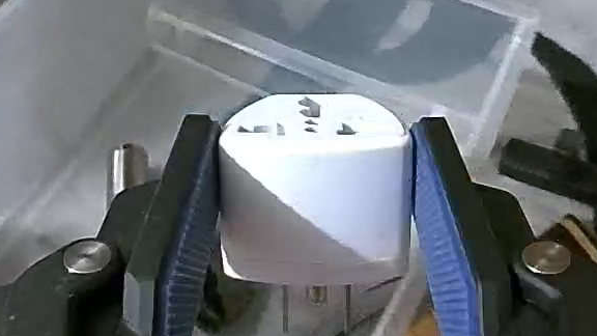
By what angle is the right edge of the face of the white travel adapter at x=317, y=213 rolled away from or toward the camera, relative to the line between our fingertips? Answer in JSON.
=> {"direction": "toward", "degrees": 3}
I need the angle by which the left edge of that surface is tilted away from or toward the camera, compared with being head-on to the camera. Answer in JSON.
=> {"direction": "away", "degrees": 3}
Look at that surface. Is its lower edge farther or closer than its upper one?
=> farther
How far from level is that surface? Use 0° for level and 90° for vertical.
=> 56 deg
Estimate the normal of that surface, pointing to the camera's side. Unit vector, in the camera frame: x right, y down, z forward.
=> [-0.07, 0.44, -0.90]
